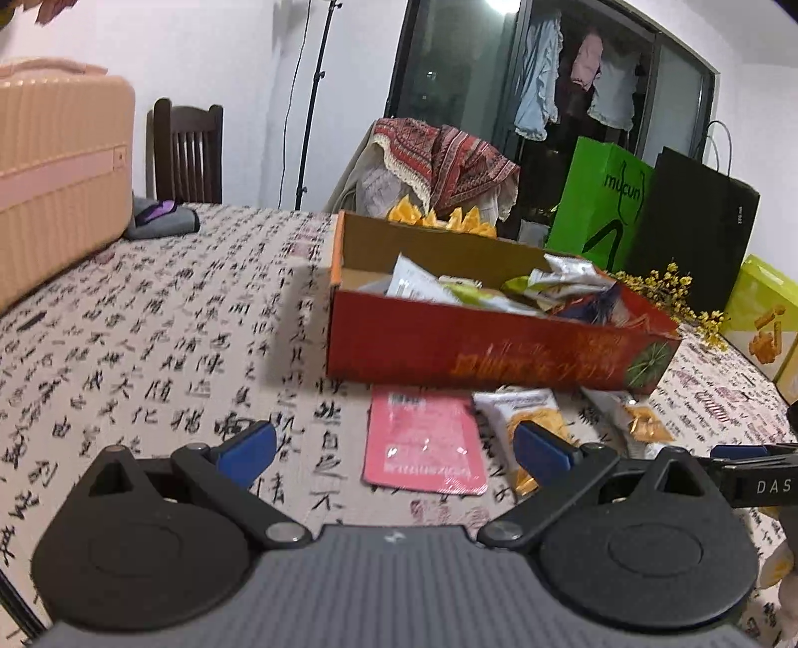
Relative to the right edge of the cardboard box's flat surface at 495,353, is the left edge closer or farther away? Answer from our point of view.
Closer.
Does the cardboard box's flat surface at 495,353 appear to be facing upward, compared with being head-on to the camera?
No.
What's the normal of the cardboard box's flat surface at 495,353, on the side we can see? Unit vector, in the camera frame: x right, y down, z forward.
[0.11, 0.54, -0.83]
